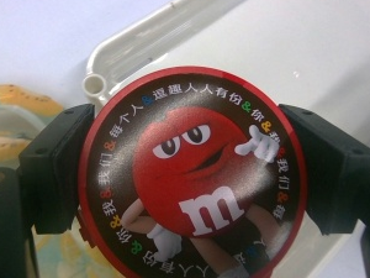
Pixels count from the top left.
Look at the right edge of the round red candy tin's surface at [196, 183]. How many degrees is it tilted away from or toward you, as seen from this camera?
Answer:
9 degrees away
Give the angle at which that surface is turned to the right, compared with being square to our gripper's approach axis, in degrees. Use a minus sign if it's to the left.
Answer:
3
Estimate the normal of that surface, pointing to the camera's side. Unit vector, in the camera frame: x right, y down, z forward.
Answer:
x=0.11, y=-0.09, z=-0.99
